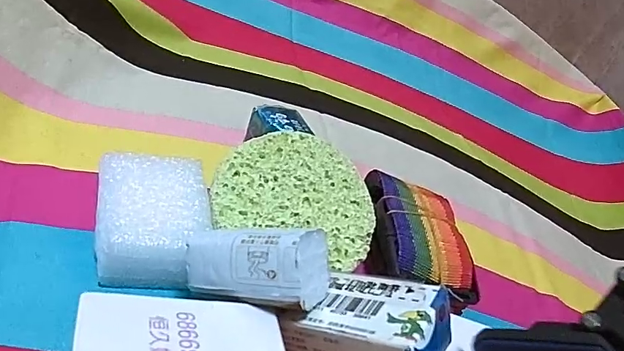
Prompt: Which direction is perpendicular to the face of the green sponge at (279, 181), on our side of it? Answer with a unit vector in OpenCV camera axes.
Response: [0.35, -0.43, -0.83]

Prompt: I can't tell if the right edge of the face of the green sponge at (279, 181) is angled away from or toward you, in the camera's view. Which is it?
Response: away from me

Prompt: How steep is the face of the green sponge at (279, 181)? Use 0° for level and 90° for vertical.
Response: 25°

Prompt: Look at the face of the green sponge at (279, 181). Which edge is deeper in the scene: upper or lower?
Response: the upper edge

